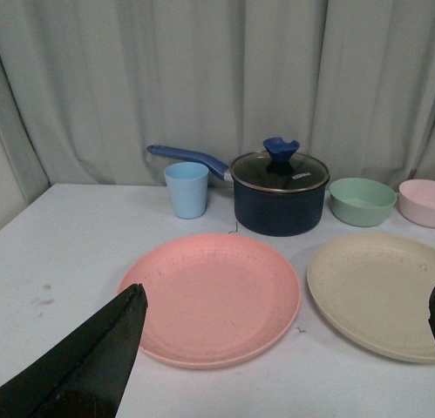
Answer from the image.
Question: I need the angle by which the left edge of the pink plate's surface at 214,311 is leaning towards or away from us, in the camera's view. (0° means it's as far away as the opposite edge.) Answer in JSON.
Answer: {"direction": "away", "degrees": 4}

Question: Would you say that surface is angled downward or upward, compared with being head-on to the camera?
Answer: up

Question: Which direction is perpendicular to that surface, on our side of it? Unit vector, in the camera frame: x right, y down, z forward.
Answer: (-0.04, -0.86, -0.50)

